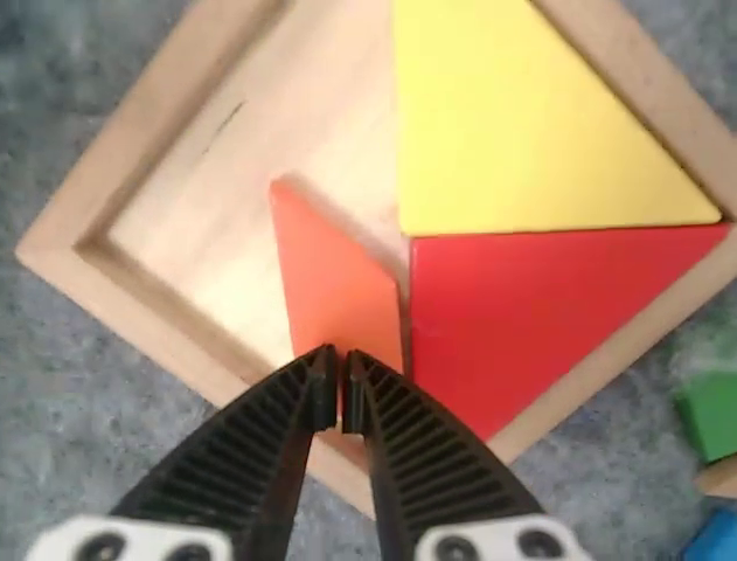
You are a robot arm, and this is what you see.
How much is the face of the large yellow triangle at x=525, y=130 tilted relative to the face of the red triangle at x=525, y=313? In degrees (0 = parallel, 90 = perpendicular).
1°.
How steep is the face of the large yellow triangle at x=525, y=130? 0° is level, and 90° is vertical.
2°.
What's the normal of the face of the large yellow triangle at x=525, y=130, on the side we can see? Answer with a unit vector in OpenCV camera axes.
[-0.02, 0.30, -0.95]
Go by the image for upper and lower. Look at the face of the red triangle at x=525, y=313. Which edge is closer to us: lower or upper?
Upper.
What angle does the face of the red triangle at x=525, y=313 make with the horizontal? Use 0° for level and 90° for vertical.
3°.
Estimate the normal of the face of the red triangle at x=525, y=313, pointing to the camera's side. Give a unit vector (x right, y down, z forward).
[0.00, 0.31, -0.95]
